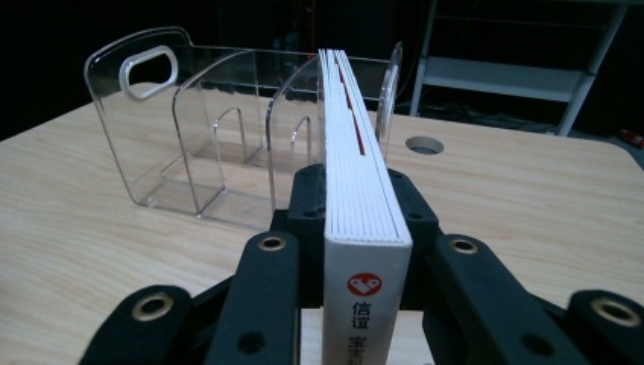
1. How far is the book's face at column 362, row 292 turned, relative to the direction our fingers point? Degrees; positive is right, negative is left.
-1
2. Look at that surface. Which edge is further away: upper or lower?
The lower edge.
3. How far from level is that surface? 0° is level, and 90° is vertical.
83°.
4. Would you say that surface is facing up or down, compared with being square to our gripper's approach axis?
Down.
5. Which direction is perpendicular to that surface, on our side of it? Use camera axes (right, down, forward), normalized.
x=-0.01, y=0.49, z=-0.87
